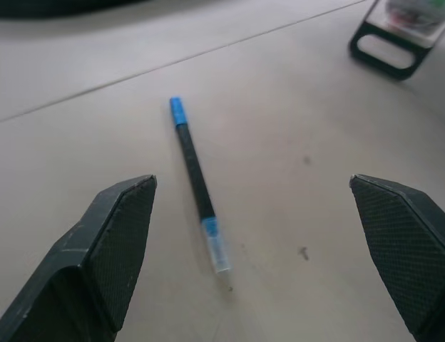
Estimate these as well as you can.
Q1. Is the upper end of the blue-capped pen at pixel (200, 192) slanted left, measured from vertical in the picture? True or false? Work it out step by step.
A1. Ends: upper (173, 97); lower (228, 290)
Result: True.

